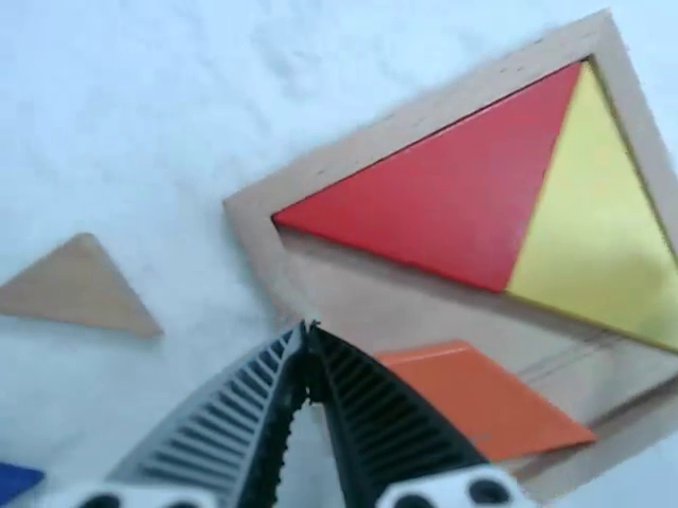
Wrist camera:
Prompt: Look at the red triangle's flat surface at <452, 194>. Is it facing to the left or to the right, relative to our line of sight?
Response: Right

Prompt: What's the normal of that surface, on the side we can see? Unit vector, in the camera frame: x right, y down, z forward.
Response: x=0.09, y=0.10, z=-0.99

